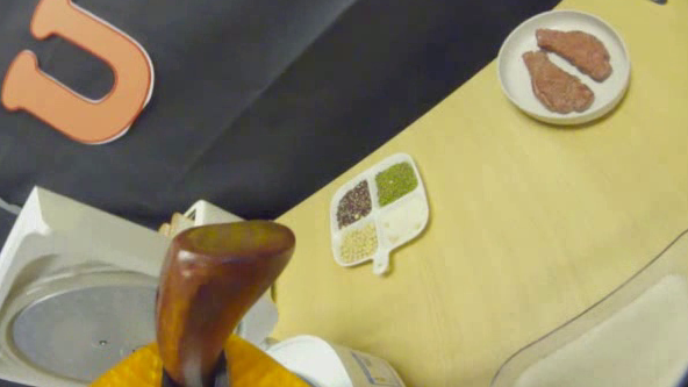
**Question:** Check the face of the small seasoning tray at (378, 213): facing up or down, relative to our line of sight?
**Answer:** up

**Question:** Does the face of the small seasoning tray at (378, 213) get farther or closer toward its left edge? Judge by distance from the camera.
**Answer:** farther

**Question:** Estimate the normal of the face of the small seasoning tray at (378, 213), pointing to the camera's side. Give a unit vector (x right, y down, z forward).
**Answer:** x=-0.64, y=-0.48, z=-0.59

